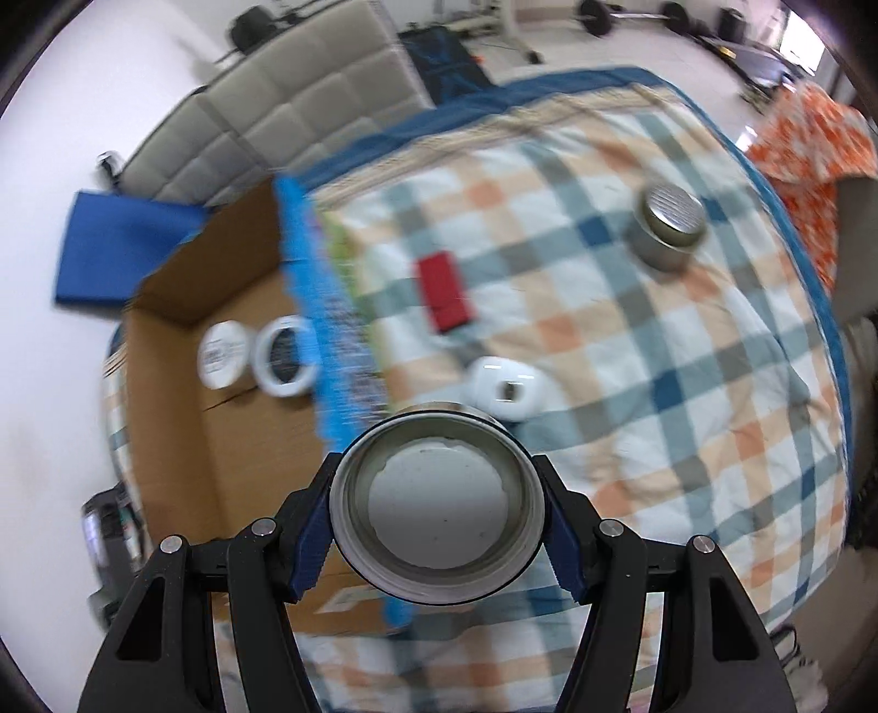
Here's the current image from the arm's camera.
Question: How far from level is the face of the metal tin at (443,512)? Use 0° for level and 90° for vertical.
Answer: 12°

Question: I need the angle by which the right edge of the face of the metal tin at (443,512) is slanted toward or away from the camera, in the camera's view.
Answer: 2° toward

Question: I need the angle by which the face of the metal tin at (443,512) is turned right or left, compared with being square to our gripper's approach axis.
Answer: 4° left

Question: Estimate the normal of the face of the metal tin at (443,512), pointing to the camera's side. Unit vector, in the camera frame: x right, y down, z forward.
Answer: (-0.05, -0.16, -0.99)

